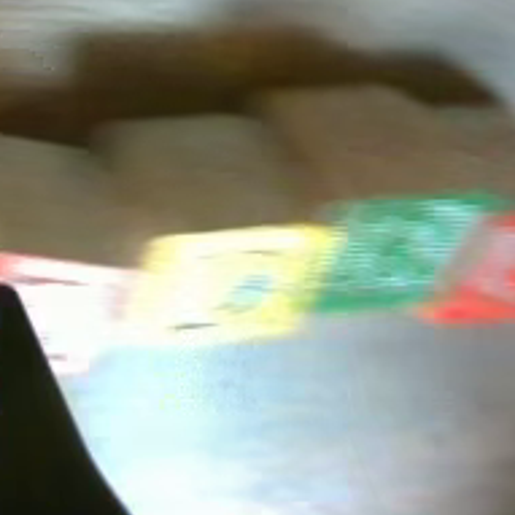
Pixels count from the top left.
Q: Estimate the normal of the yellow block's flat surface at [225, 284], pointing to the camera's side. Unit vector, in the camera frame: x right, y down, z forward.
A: (0.41, 0.72, -0.55)
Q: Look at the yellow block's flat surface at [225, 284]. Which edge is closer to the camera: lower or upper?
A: The upper edge
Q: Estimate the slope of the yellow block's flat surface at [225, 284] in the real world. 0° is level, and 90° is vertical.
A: 0 degrees
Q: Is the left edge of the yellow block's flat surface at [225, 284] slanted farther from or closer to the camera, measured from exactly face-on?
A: Closer to the camera
